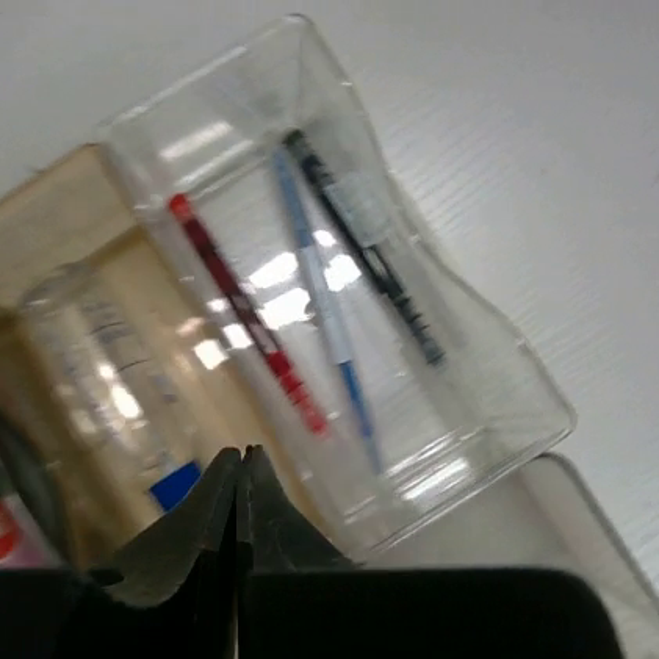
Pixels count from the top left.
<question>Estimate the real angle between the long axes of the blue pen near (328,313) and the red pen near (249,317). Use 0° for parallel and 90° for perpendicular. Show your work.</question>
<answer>Ends: upper (274,148); lower (380,473)
Axis, lower to upper (right, down, forward): [-0.31, -0.94, 0.13]
Other ends: upper (172,197); lower (323,433)
Other axis, lower to upper: [-0.54, -0.83, 0.13]
Result: 15°</answer>
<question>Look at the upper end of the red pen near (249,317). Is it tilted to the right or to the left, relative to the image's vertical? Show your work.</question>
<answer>Ends: upper (172,197); lower (323,433)
Result: left</answer>
